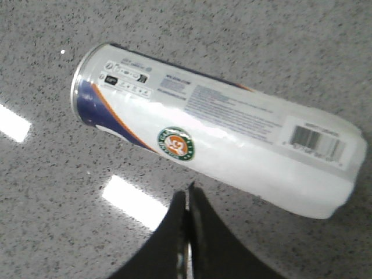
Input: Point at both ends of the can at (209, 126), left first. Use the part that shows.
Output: (75, 71) and (354, 185)
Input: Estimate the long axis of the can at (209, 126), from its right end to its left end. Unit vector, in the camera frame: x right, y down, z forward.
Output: [-0.90, -0.38, 0.19]
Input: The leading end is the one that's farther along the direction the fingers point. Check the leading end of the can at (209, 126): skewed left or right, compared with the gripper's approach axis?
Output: Left
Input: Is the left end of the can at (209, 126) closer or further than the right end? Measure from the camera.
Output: Further
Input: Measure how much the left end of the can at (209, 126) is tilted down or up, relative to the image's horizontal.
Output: 22 degrees up
